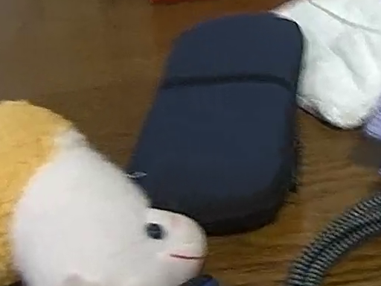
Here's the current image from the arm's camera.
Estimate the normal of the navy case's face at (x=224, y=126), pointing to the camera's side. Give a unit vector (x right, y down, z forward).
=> x=-0.18, y=-0.73, z=-0.66
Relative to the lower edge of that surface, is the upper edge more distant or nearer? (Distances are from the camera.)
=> More distant.
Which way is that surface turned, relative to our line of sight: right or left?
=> Left.
